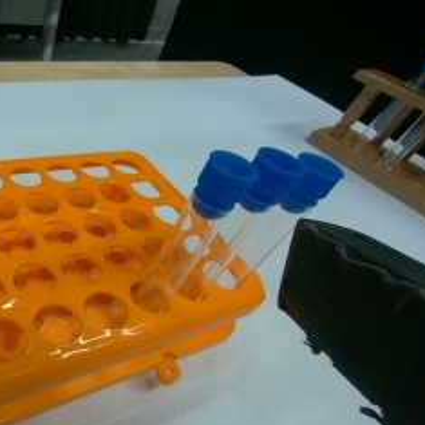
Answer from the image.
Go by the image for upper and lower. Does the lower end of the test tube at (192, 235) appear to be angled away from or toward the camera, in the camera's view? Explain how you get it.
Ends: lower (145, 309); upper (241, 157)
Axis, upper to lower (right, down, forward): (-0.43, 0.72, 0.55)
Result: away
